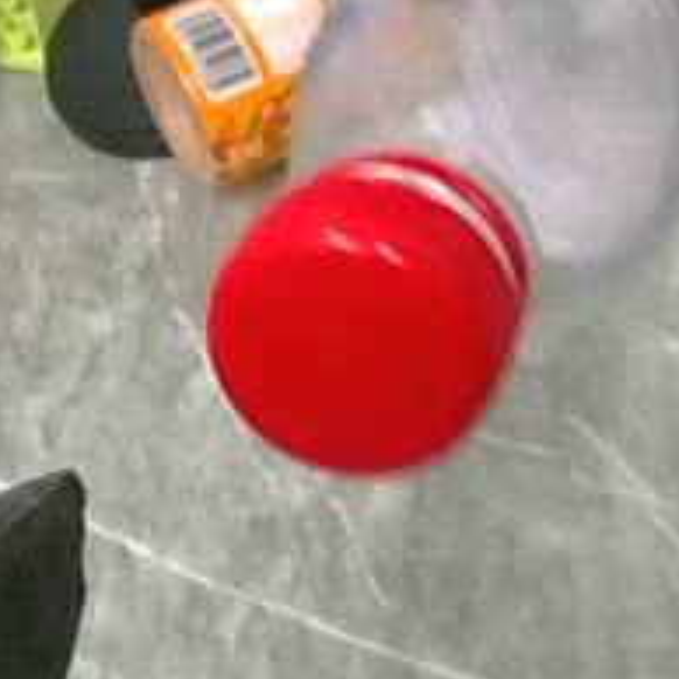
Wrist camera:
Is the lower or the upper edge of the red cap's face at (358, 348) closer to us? upper
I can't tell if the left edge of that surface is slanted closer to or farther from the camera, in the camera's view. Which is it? farther
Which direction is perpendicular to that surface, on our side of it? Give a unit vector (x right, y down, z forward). x=-0.24, y=0.48, z=-0.85
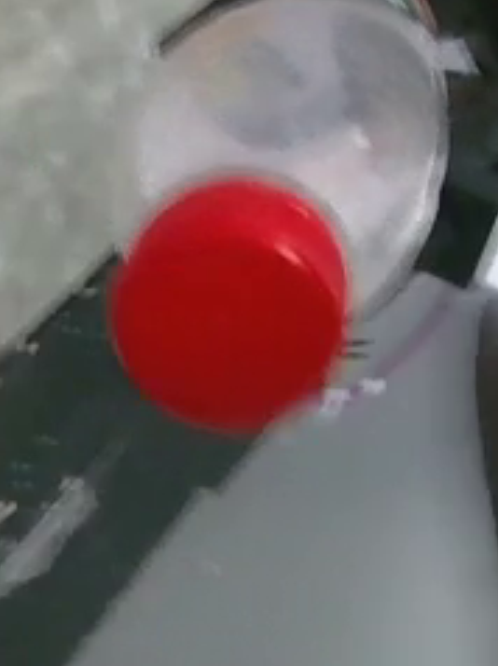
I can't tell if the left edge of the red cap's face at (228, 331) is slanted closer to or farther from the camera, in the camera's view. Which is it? farther
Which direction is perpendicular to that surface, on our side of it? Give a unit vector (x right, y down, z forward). x=-0.13, y=0.49, z=-0.86
